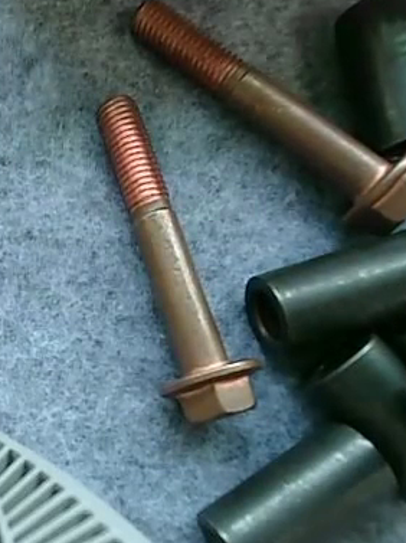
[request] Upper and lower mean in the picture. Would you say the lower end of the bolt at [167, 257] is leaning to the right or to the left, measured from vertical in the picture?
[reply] to the right
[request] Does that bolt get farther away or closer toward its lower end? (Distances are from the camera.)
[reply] closer
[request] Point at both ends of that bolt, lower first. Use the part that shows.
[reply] [222, 416] and [112, 97]
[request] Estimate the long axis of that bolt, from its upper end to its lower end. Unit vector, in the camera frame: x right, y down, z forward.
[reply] x=0.32, y=0.92, z=-0.24
